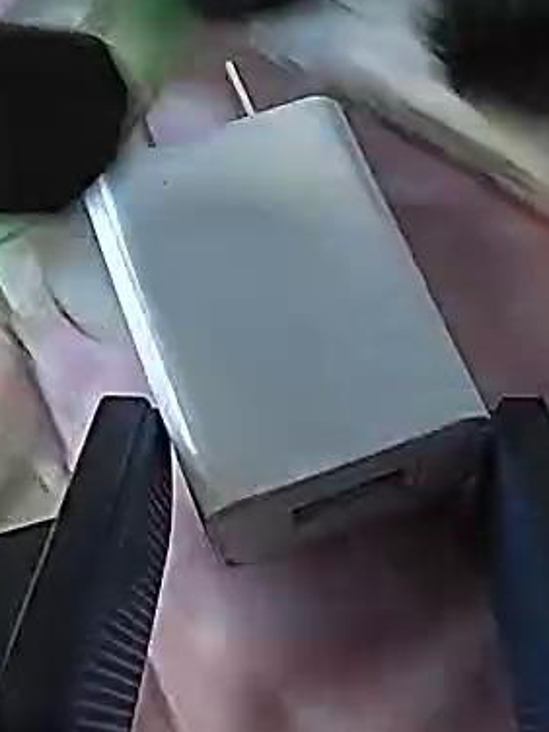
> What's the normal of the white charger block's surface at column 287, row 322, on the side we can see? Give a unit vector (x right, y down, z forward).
[-0.20, -0.42, -0.89]
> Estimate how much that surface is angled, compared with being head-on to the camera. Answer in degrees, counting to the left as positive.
12
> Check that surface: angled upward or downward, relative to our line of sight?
up
